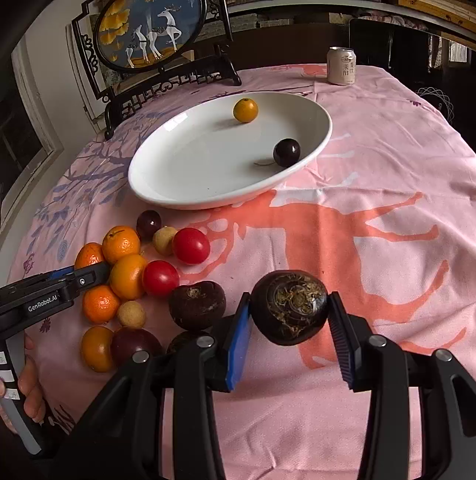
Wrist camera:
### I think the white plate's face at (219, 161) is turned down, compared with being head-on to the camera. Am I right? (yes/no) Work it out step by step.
Normal (right, down, forward): (-0.25, -0.56, -0.79)
Result: no

